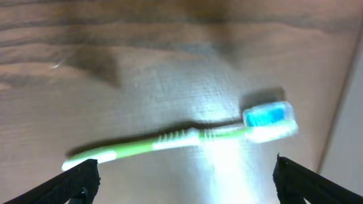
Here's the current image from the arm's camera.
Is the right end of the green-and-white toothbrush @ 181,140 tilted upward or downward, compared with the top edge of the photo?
Up.
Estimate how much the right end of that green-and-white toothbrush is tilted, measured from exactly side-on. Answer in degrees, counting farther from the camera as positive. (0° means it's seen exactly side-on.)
-6
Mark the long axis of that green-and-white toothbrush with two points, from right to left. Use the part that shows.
296,121 and 61,159
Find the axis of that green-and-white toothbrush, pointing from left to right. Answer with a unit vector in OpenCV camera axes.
[0.98, -0.17, -0.04]
